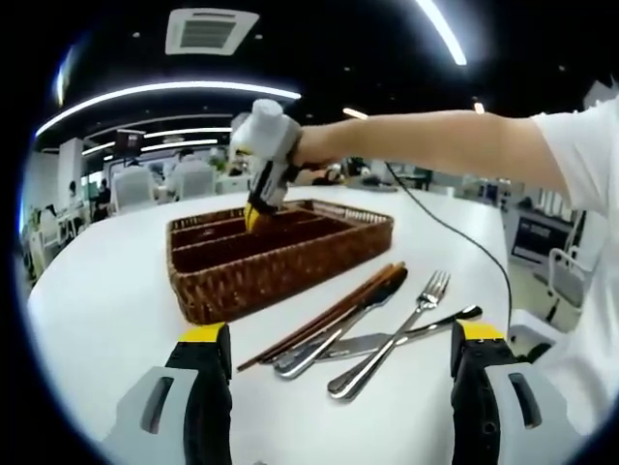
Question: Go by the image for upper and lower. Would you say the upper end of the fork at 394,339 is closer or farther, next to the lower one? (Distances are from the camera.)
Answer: farther

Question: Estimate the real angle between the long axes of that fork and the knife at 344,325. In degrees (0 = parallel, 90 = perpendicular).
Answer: 3 deg

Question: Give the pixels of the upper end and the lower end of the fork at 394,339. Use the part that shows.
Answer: 445,272 and 334,398

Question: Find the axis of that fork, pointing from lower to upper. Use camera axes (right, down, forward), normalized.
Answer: (0.76, -0.19, 0.62)

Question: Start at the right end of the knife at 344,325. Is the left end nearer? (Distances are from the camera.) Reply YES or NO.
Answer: YES

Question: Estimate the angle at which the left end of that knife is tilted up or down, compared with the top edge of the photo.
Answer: down by 39 deg

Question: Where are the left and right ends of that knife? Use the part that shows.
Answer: 277,374 and 406,269

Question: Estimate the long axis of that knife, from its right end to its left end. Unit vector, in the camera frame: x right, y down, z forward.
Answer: (-0.73, 0.21, -0.65)

